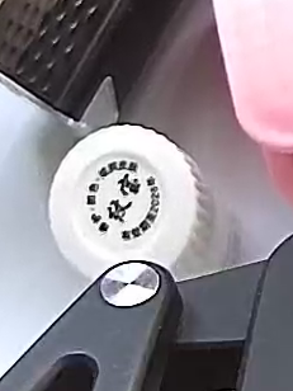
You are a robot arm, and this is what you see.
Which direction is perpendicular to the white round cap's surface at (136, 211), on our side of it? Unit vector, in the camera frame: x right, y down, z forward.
x=-0.36, y=-0.23, z=-0.90
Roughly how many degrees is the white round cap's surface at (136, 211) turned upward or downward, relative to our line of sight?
13° upward.
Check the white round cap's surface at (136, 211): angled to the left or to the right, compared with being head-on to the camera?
To the left.
